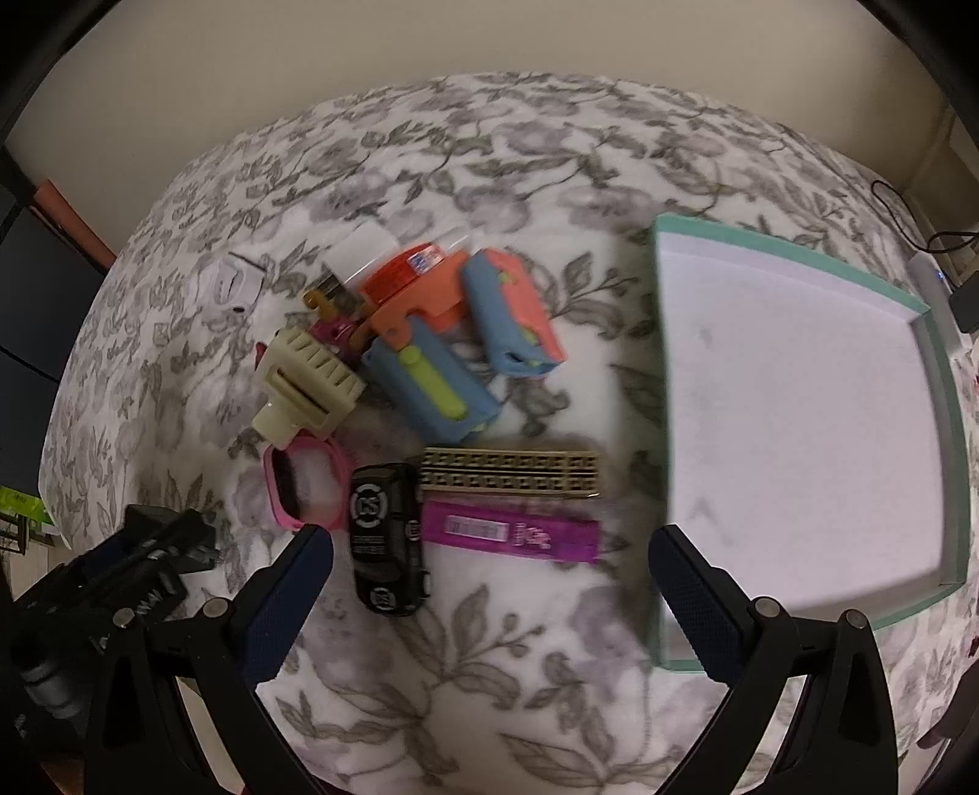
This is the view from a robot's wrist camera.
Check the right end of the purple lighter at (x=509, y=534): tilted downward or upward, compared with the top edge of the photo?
downward
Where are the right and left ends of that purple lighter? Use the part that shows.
(x=599, y=545) and (x=420, y=518)
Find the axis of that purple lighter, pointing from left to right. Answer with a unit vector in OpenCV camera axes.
[0.98, 0.10, -0.18]
